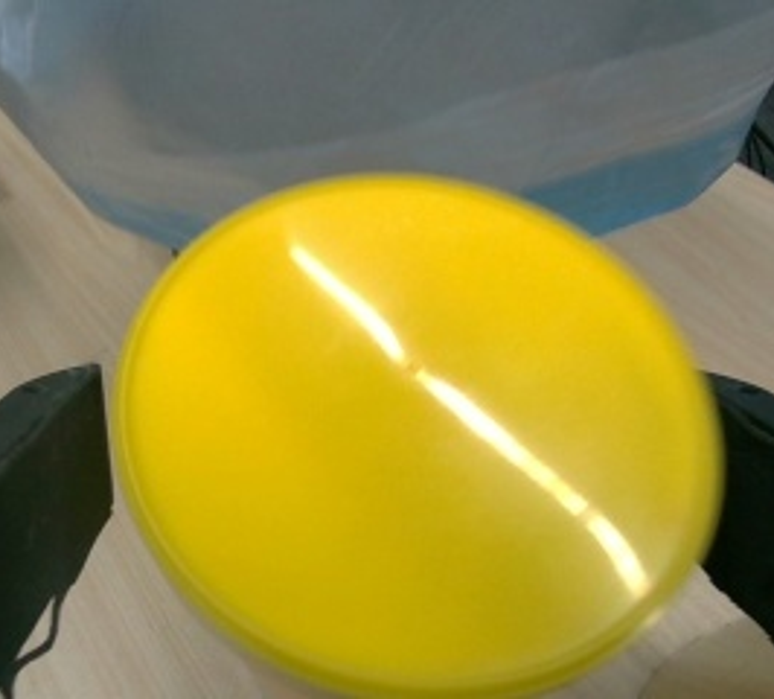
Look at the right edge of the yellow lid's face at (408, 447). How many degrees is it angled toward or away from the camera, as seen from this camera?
Away by 8 degrees.
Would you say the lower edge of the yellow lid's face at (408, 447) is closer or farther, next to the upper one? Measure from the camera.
Closer.
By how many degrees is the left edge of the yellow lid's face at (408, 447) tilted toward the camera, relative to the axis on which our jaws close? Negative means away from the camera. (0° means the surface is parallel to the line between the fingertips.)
0
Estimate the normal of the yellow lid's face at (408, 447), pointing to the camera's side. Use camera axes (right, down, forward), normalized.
(0.10, -0.54, -0.84)
